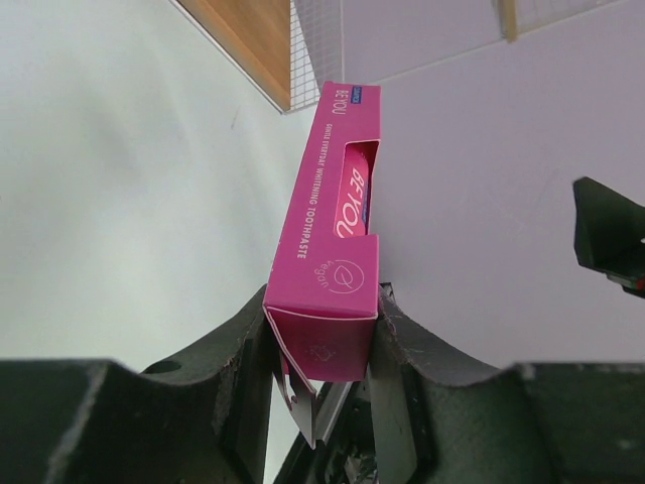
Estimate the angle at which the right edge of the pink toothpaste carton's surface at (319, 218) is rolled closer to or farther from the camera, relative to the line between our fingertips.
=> 2 deg farther.
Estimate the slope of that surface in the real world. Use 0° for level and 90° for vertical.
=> 65 deg.
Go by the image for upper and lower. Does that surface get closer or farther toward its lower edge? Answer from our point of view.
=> Closer.
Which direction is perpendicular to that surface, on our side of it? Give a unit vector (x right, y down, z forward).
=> x=0.02, y=-0.71, z=-0.70
